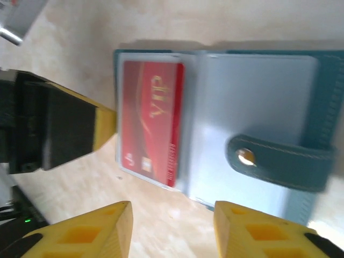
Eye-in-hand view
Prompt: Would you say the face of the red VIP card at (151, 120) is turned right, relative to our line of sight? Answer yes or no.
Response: no

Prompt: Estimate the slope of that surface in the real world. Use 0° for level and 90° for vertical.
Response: 1 degree

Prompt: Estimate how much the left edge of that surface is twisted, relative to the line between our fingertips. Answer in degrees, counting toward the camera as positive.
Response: -35

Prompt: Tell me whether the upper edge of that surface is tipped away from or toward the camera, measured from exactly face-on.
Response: toward the camera

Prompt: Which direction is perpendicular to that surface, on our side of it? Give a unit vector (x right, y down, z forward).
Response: (-0.57, 0.17, -0.80)

